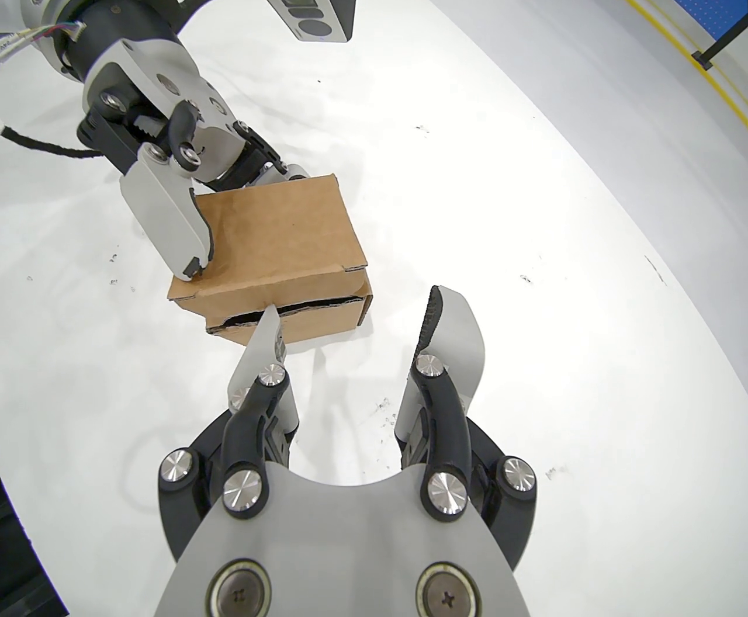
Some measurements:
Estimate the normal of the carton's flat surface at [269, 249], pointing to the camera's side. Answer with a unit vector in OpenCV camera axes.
[0.02, -0.41, -0.91]

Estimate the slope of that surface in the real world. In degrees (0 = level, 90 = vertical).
15 degrees

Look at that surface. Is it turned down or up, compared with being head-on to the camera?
Up

